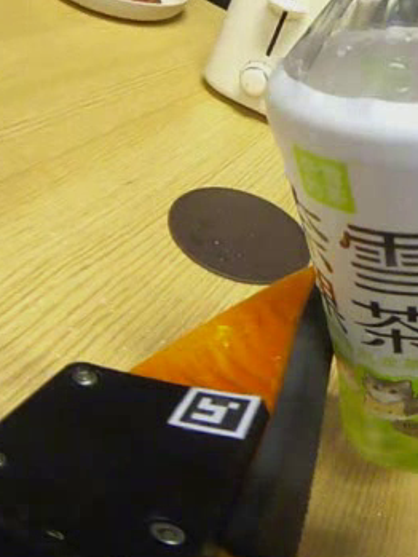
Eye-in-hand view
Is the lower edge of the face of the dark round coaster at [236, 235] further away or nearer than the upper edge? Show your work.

Normal (right, down, forward): [0.12, -0.52, -0.84]
Result: nearer

